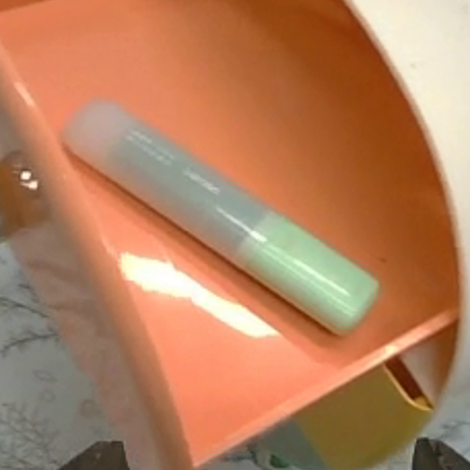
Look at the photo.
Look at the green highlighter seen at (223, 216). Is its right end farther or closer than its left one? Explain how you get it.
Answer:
Ends: right (367, 311); left (71, 116)
Axis, left to right (right, down, forward): (0.82, 0.54, -0.18)
Result: closer
